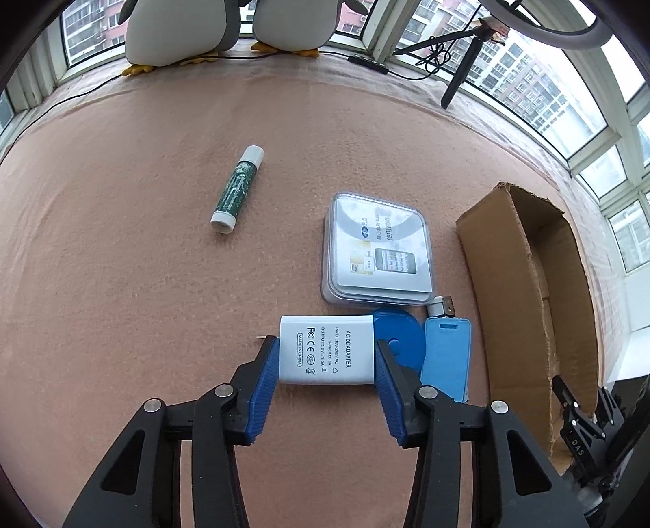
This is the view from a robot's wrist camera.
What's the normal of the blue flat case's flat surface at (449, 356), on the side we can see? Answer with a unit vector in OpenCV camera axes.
[-0.07, -0.33, -0.94]

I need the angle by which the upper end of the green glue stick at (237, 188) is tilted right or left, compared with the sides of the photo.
25° right.

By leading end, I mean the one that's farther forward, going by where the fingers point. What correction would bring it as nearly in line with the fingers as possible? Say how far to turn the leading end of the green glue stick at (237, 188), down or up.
Turn it 52° down.

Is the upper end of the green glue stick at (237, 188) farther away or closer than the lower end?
Farther away.

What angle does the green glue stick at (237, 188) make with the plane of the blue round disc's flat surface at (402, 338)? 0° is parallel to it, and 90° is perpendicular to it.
1°.

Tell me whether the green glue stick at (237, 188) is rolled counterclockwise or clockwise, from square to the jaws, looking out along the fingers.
Clockwise.

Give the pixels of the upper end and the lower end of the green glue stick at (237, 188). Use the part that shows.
(258, 146) and (218, 232)

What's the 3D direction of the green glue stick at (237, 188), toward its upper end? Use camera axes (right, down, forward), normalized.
[0.15, -0.89, 0.42]

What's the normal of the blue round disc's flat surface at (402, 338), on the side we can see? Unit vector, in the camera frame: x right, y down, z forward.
[0.25, -0.36, -0.90]

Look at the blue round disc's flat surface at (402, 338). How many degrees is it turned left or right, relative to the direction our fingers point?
17° right.

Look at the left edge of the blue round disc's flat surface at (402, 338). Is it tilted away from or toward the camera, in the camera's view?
Toward.

